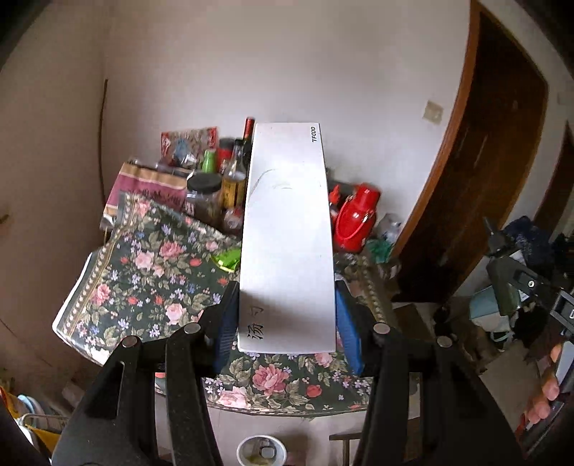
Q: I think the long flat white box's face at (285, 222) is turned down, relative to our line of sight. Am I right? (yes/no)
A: No
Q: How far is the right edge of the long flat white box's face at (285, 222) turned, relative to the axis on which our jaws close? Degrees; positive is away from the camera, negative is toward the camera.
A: -3
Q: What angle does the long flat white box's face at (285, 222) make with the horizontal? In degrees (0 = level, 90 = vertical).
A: 34°
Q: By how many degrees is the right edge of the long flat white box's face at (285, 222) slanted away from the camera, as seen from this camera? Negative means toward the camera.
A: -2
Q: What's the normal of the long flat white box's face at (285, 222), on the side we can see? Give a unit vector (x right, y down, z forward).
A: [-0.03, -0.36, -0.93]
